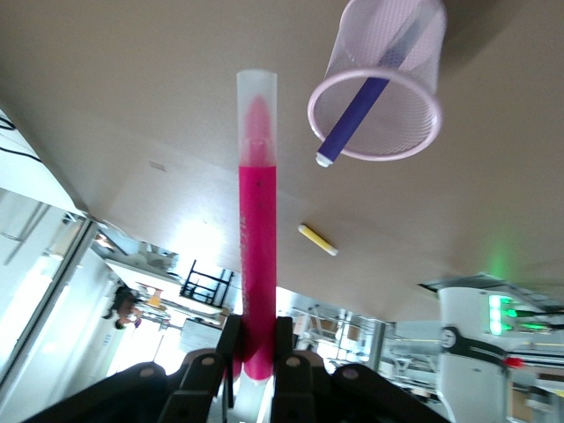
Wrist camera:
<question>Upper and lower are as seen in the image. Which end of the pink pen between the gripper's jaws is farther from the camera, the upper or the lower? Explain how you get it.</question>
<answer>Ends: lower (260,380); upper (255,69)
Axis, upper to lower (right, down, forward): [0.00, 0.97, 0.22]
Result: the lower end</answer>
